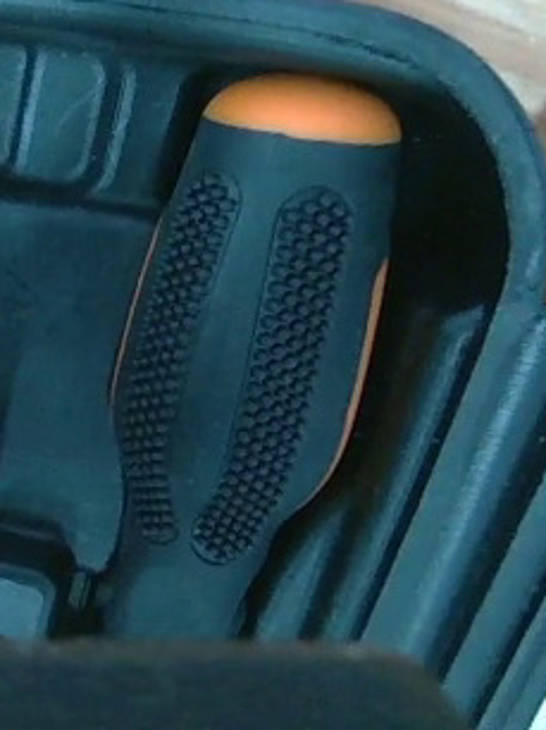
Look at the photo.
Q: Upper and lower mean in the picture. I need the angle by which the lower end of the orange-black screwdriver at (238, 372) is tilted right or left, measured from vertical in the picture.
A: Left by 15 degrees
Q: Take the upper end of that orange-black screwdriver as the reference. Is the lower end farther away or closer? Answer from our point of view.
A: Farther away
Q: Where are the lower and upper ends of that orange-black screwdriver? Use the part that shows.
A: (164, 651) and (315, 77)
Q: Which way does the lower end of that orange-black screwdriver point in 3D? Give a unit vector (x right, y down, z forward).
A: [-0.23, 0.90, 0.36]
